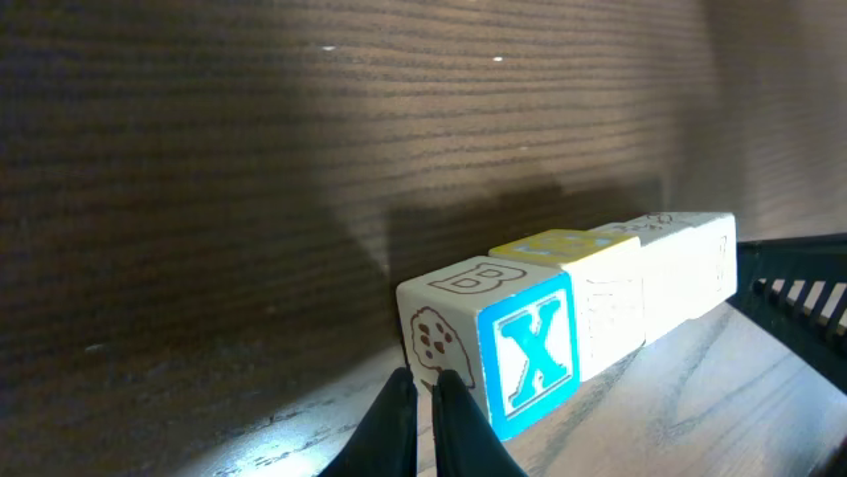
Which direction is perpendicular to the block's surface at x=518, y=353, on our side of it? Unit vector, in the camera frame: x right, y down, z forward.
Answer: x=0.52, y=0.07, z=-0.85
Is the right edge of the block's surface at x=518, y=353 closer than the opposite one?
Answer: nope
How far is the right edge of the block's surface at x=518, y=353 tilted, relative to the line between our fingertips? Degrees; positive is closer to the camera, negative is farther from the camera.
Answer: -31
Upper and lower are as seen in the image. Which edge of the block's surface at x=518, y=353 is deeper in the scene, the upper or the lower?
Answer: the lower edge
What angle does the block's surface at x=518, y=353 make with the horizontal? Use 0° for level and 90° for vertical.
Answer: 2 degrees
